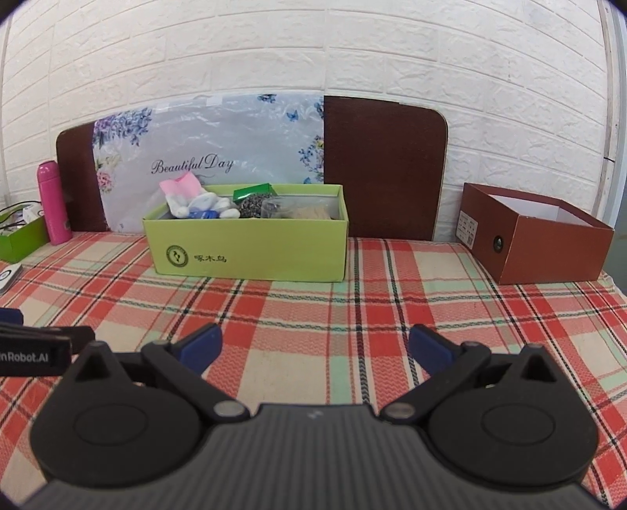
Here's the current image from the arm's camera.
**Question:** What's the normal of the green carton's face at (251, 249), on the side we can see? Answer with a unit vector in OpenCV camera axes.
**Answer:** (-0.05, 0.50, -0.87)

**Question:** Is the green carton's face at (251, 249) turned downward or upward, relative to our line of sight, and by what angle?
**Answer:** down by 30°

